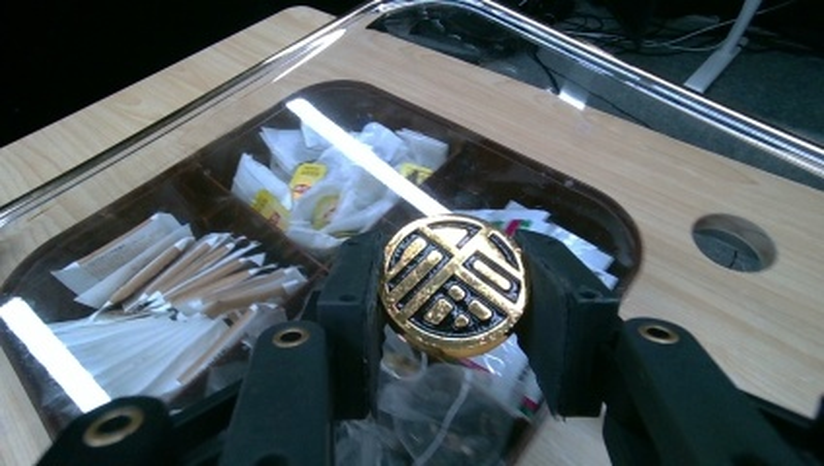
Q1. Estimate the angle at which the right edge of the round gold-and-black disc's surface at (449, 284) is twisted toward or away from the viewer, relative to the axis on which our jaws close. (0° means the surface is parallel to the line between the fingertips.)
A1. toward the viewer by 6 deg

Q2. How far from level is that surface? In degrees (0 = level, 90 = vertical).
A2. 5 deg

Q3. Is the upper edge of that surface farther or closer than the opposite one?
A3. farther

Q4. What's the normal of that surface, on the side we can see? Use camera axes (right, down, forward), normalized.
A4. [-0.09, -0.56, -0.82]

